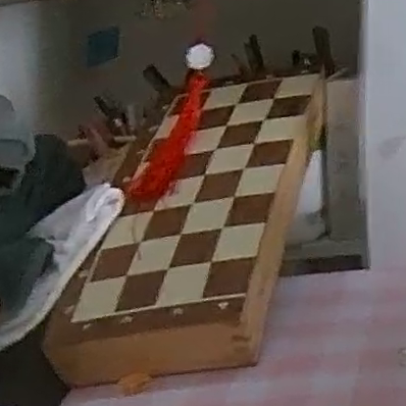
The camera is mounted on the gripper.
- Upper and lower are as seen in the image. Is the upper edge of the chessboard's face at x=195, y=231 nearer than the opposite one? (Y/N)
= N
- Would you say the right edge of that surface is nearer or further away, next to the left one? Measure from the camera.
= nearer
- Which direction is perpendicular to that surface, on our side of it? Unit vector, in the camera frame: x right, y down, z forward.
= [-0.28, -0.76, -0.59]
